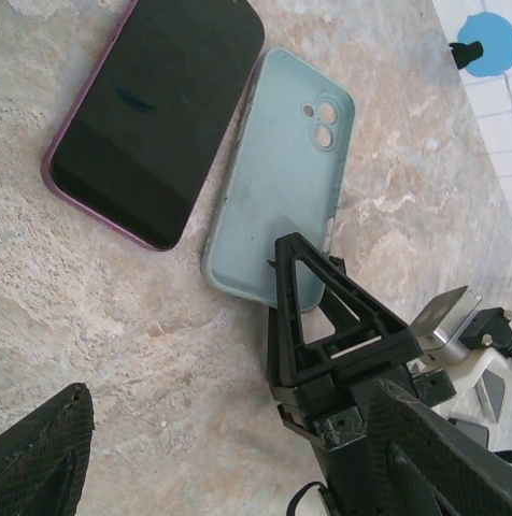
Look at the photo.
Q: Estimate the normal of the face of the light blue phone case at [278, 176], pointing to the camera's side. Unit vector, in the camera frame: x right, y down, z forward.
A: x=0.66, y=-0.04, z=-0.75
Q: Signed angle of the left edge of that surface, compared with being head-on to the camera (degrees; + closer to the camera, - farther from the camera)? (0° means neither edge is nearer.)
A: 45
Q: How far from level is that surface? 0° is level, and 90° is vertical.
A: 8 degrees
